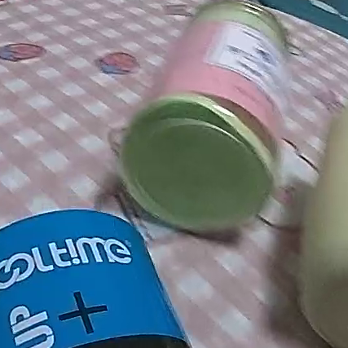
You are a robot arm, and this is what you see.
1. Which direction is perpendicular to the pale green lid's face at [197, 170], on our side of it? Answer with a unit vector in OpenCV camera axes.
x=-0.24, y=0.56, z=-0.79
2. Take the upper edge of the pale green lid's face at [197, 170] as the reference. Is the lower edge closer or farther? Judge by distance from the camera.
Farther.
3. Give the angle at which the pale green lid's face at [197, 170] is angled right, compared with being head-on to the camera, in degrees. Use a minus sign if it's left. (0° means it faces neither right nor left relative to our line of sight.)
-14
